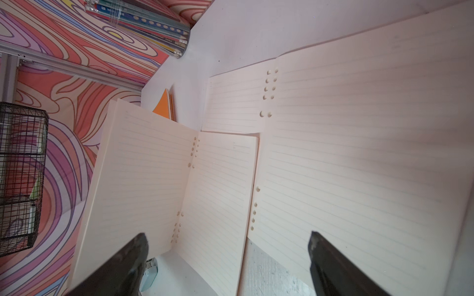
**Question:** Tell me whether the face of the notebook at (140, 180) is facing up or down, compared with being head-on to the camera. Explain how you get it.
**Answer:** Normal (right, down, forward): x=0.83, y=0.20, z=-0.51
Result: Down

